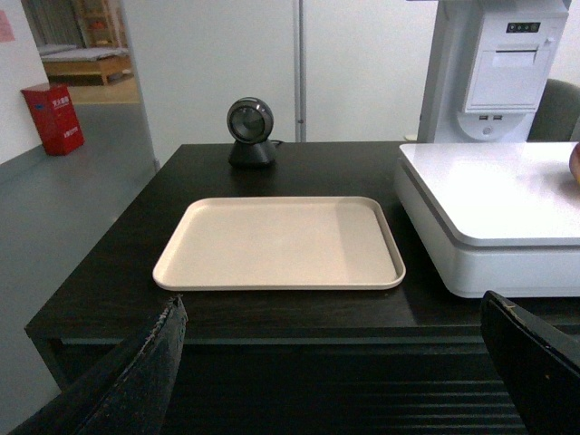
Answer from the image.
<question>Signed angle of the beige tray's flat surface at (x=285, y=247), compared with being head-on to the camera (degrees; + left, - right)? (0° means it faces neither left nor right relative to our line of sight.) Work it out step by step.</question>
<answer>Normal (right, down, forward): [-0.04, -0.87, -0.50]
Result: 5</answer>
